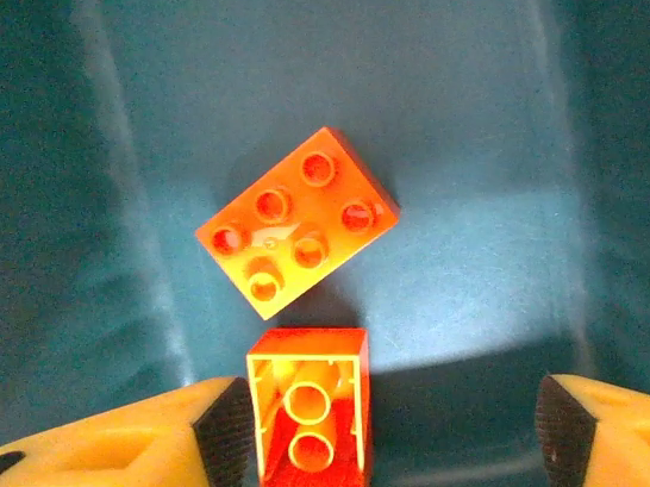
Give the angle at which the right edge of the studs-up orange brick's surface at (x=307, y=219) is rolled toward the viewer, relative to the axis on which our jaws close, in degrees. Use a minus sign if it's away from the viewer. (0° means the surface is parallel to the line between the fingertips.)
5
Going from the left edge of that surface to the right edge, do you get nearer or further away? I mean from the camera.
Nearer
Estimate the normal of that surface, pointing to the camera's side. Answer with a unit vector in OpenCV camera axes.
(-0.22, 0.21, -0.95)
